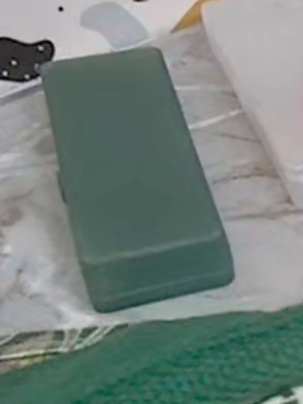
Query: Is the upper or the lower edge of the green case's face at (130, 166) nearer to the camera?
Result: The lower edge
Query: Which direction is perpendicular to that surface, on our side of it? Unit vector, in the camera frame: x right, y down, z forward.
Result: (-0.15, -0.82, -0.55)
